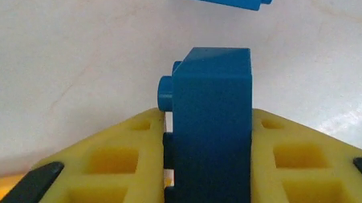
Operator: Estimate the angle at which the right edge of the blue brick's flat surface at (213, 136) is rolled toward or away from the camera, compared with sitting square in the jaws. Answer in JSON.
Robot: {"direction": "toward", "degrees": 5}
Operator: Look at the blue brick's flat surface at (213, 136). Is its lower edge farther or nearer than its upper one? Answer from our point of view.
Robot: Farther
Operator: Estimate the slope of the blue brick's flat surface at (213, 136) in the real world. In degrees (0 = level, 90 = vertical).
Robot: 4 degrees
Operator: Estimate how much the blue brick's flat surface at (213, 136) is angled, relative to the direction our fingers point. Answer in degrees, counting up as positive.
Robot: 24
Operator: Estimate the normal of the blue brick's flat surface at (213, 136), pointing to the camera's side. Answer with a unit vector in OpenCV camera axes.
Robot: x=-0.17, y=0.30, z=-0.94
